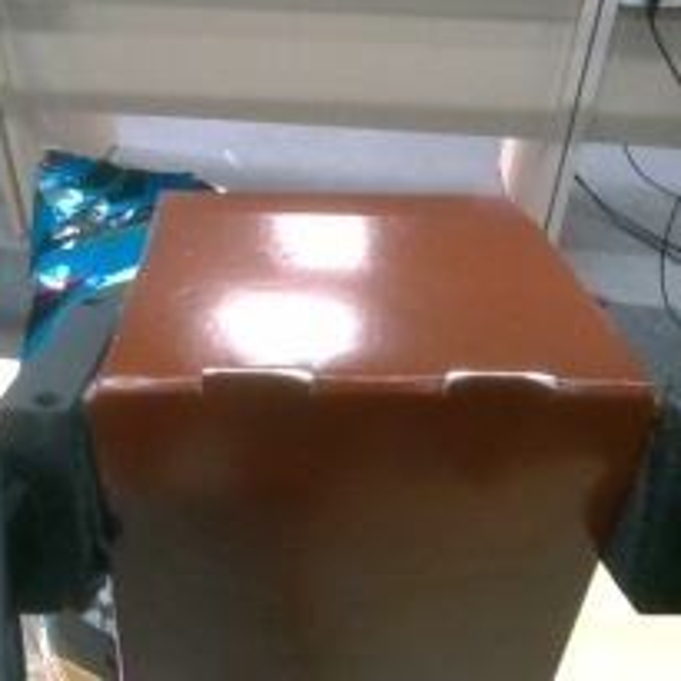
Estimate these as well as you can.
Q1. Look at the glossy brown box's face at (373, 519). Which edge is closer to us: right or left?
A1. left

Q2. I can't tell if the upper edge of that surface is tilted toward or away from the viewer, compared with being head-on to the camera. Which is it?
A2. toward

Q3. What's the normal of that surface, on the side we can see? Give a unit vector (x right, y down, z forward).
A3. (0.09, 0.53, -0.84)

